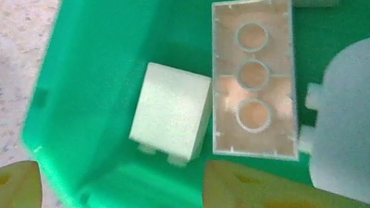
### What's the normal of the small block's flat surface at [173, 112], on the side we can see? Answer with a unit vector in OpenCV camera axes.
(-0.28, 0.01, -0.96)

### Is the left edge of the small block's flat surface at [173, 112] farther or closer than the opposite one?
farther

